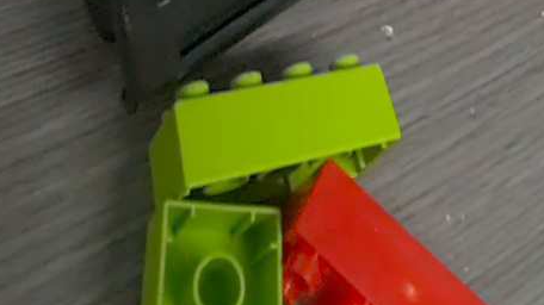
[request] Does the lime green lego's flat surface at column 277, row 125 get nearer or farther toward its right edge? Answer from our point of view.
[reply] Farther
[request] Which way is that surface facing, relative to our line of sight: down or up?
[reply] Up
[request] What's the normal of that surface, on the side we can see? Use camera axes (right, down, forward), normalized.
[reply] [0.33, -0.27, -0.91]
